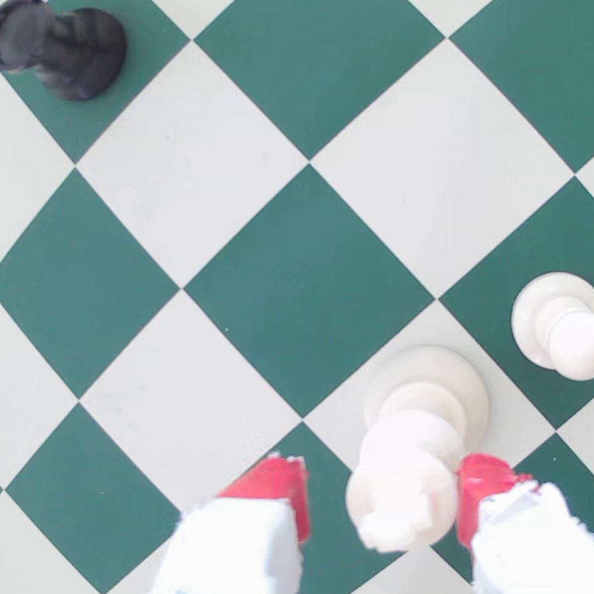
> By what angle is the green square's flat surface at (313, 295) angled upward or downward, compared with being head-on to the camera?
Downward by 8 degrees
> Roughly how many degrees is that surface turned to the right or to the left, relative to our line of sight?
To the left by 9 degrees
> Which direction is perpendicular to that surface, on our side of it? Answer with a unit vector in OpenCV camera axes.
x=-0.18, y=0.14, z=-0.97
